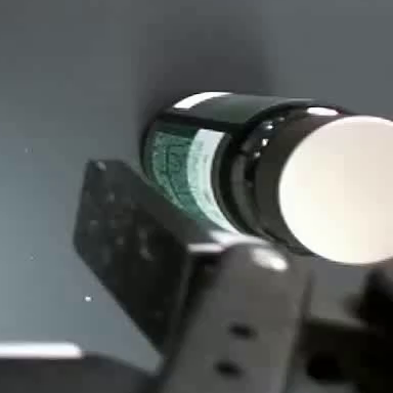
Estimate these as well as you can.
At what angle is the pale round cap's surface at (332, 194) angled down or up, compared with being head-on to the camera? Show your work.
Normal (right, down, forward): (0.35, 0.15, -0.92)
Result: Down by 9 deg
